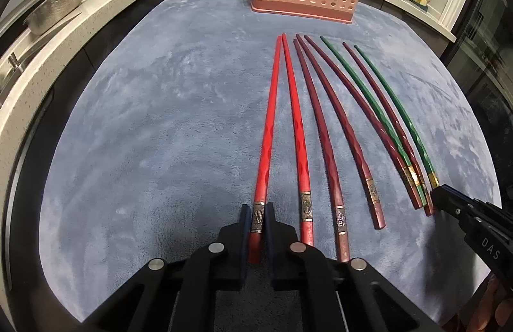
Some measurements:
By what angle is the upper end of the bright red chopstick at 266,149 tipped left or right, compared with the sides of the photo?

Right by 7 degrees.

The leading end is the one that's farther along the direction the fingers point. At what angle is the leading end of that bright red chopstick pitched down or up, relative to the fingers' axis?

Up by 49 degrees.

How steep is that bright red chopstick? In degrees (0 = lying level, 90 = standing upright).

0 degrees.

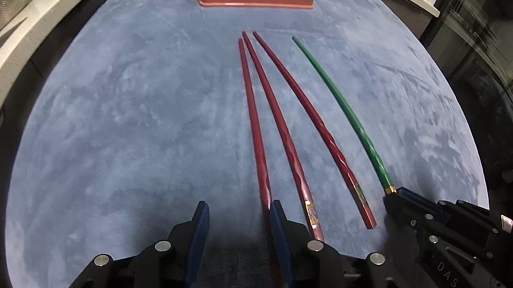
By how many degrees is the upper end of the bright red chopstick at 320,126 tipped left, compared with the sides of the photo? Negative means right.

31

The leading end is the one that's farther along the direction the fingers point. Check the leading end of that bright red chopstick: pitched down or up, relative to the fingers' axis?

Up.

